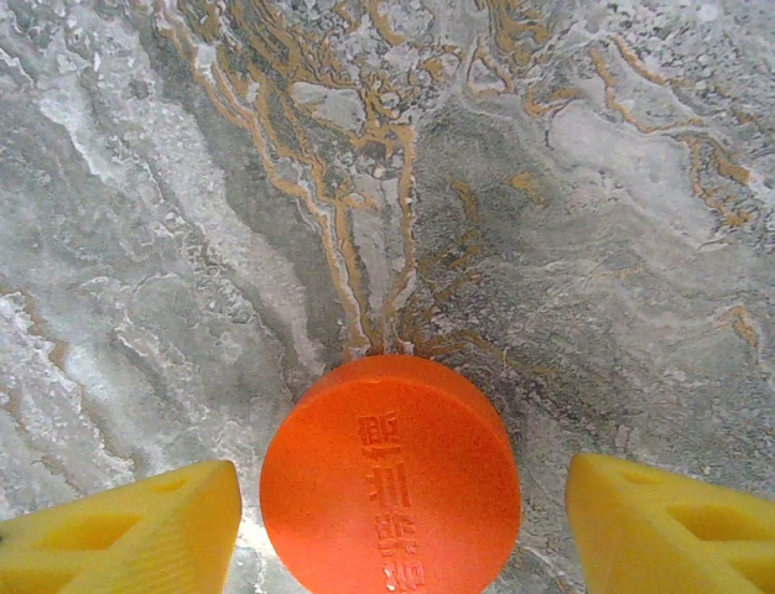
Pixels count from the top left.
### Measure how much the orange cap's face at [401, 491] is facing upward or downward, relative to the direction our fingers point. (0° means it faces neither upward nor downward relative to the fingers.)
up by 17°

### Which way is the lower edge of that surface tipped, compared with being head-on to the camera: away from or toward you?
away

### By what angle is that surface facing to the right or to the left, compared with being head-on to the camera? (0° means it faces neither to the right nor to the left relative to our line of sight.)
left by 5°

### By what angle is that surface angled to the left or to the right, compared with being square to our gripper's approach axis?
left by 5°

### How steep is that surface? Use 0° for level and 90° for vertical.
1°

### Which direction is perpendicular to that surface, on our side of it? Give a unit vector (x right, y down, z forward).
[-0.11, 0.14, -0.98]

